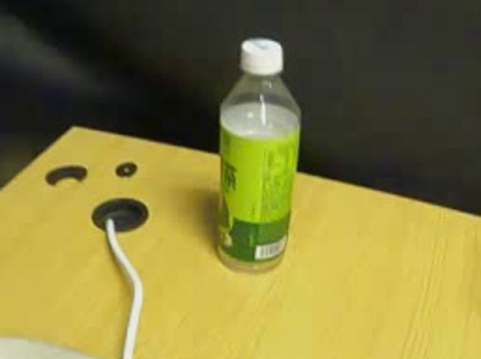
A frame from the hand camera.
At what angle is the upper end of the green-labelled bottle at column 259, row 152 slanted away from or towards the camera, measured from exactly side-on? 17° towards.
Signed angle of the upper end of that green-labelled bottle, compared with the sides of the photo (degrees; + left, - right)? -1
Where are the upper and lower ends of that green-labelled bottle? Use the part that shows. column 257, row 38 and column 254, row 266
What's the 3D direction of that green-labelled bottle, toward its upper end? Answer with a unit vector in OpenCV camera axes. x=0.01, y=-0.94, z=-0.33
